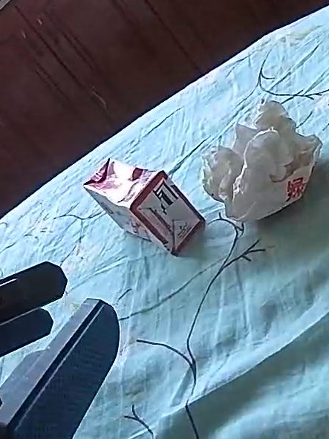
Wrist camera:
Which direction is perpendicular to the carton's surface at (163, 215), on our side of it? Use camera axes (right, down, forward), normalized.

[0.45, 0.18, -0.88]

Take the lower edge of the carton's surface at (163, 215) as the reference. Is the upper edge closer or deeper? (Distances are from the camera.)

Closer.

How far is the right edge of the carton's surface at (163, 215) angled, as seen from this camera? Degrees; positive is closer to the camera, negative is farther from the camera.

-27

